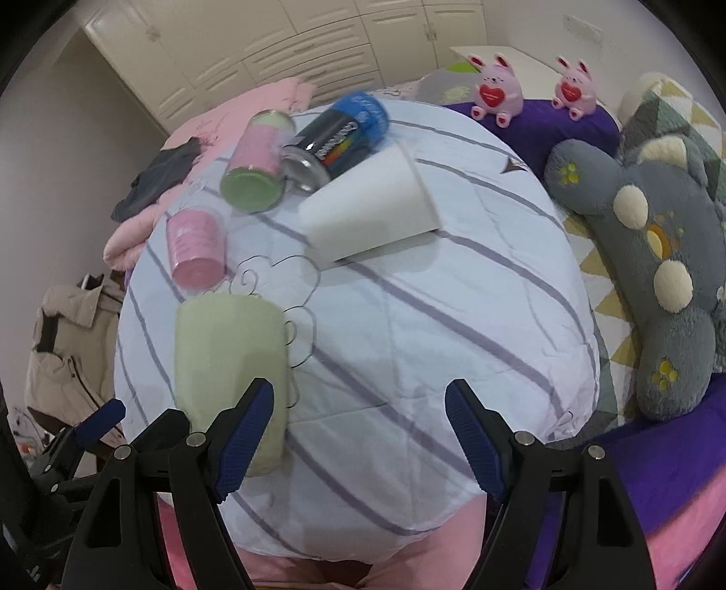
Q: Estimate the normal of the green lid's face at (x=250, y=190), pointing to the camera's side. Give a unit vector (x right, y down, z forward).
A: [0.03, 0.87, -0.49]
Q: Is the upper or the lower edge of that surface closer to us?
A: Upper.
